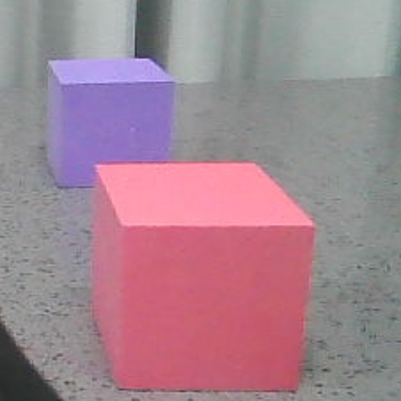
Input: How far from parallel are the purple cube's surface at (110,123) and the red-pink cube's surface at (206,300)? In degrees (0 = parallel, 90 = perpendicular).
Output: 4°
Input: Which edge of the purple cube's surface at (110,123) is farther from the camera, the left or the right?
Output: right
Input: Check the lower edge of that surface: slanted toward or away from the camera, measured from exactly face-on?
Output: away
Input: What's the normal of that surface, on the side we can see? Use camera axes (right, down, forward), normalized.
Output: (0.28, 0.37, -0.89)
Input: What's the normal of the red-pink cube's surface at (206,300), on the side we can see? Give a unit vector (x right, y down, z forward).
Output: (0.21, 0.37, -0.90)
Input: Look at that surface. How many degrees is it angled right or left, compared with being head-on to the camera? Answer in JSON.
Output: {"direction": "right", "degrees": 14}
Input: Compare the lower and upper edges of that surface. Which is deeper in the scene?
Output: lower
